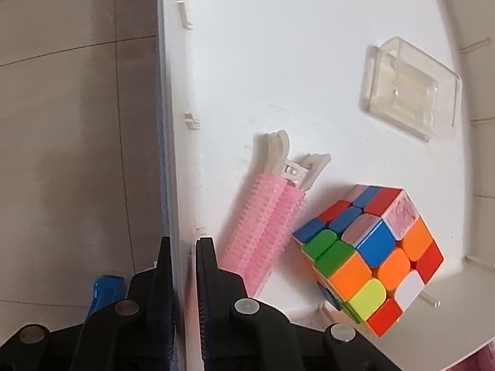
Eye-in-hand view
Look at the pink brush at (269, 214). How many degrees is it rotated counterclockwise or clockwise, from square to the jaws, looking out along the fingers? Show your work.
Ends: upper (299, 136); lower (235, 290)
Axis, lower to upper (right, down, forward): [0.38, -0.93, 0.03]
Fingers: [-0.20, -0.31, 0.93]
Result: clockwise by 23 degrees
